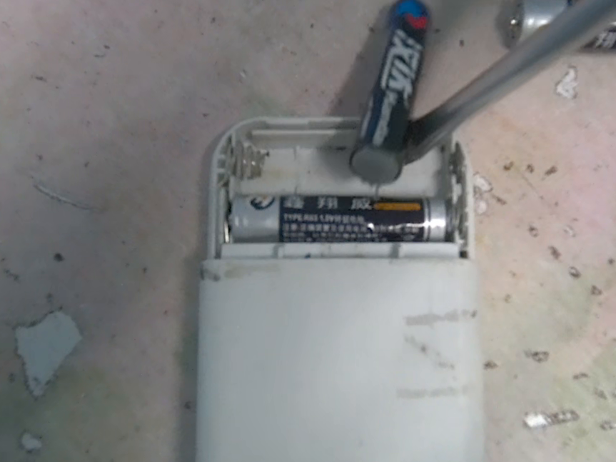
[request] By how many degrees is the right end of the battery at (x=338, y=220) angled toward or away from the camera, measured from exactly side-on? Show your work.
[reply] Ends: right (x=448, y=221); left (x=228, y=219)
Axis, left to right (right, down, forward): (1.00, 0.01, -0.06)
Result: 0 degrees.
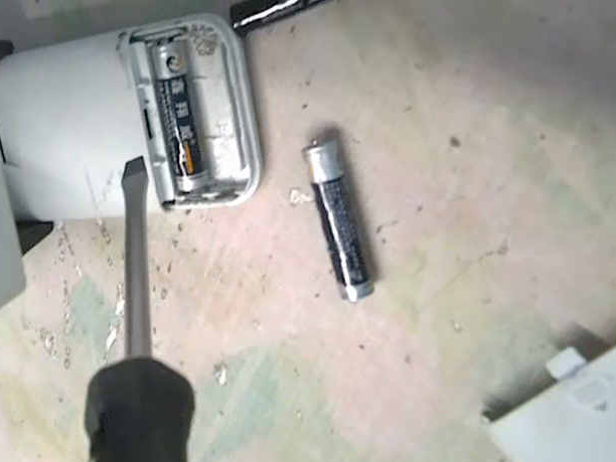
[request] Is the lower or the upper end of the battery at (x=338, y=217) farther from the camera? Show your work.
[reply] Ends: upper (x=318, y=138); lower (x=360, y=300)
Axis, lower to upper (right, down, forward): (-0.24, -0.95, -0.19)
Result: Lower.
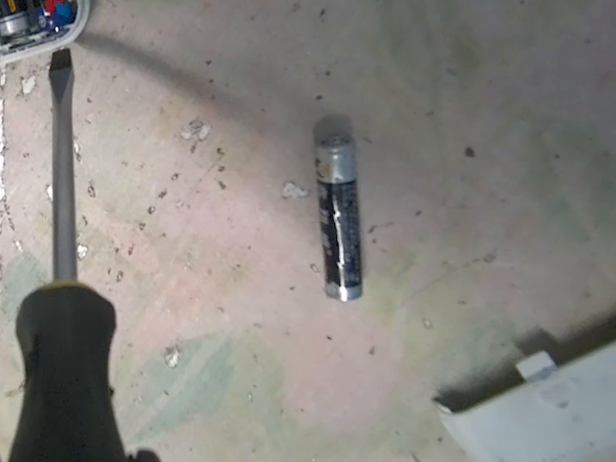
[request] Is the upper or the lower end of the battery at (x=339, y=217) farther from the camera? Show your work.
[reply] Ends: upper (x=333, y=136); lower (x=345, y=301)
Axis, lower to upper (right, down, forward): (-0.06, -0.93, -0.36)
Result: Lower.
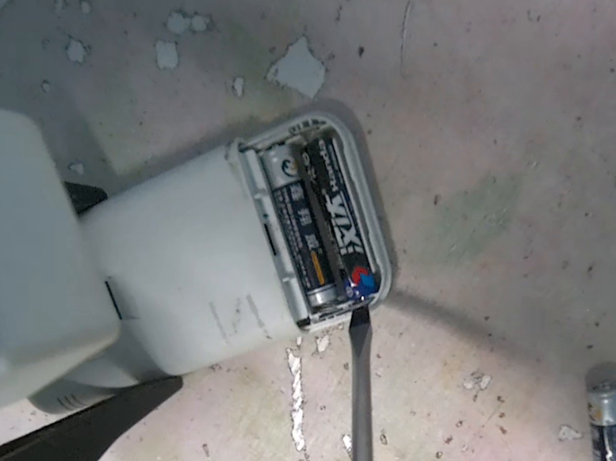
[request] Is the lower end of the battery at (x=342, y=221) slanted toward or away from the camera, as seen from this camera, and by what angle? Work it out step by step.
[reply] Ends: lower (x=368, y=297); upper (x=314, y=139)
Axis, upper to lower (right, down, forward): (0.35, 0.92, -0.17)
Result: Toward by 10 degrees.
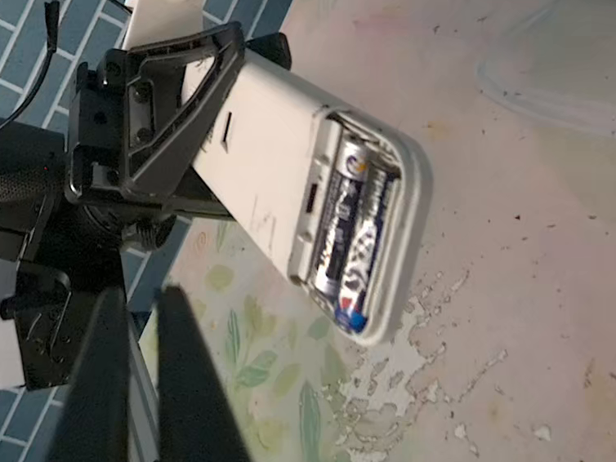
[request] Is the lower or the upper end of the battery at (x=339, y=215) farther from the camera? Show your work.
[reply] Ends: upper (x=357, y=138); lower (x=320, y=297)
Axis, lower to upper (right, down, forward): (0.26, -0.89, -0.38)
Result: Lower.
